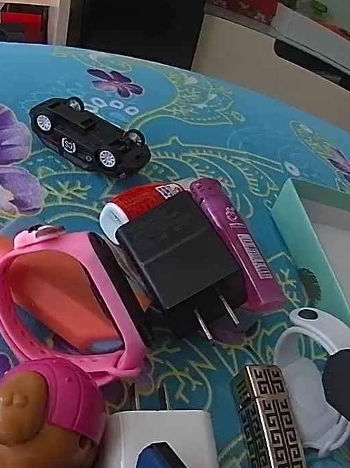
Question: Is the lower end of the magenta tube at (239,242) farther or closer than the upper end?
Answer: closer

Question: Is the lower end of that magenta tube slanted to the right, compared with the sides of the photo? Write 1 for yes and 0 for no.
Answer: 1

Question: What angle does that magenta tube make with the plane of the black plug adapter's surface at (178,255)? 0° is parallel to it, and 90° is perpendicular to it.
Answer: 3 deg

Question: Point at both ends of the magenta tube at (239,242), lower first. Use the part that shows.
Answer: (275,310) and (198,177)

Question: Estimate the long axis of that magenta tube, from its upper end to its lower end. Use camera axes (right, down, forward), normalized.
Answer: [0.39, 0.73, -0.56]

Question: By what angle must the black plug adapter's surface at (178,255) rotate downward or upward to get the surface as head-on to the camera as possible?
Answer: turn it downward by 33 deg

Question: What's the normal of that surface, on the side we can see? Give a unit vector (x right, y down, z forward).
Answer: [-0.23, -0.57, -0.79]

